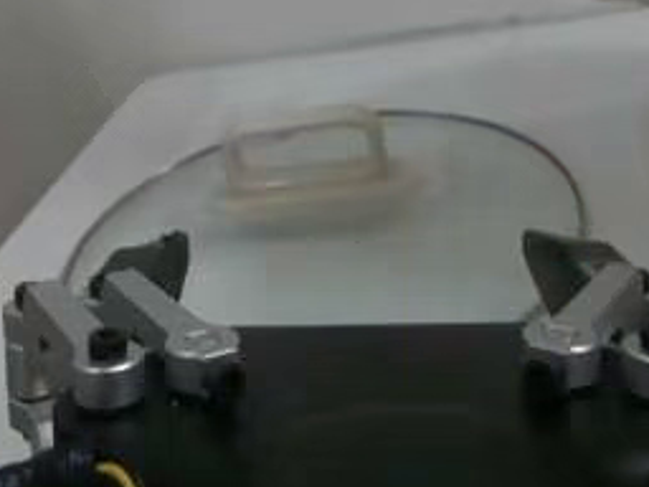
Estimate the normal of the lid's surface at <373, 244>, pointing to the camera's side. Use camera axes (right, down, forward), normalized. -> [-0.17, -0.83, -0.53]
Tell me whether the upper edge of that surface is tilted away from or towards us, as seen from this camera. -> away
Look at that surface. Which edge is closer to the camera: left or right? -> right
